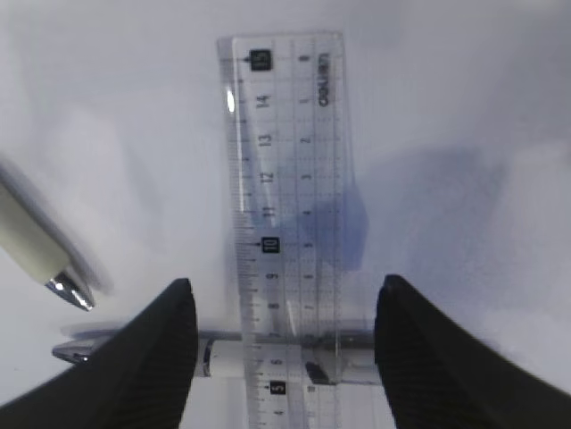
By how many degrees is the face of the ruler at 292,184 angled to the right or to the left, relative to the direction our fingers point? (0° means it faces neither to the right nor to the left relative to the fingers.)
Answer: to the left by 7 degrees
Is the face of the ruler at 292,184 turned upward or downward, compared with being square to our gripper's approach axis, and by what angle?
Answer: downward by 1 degree
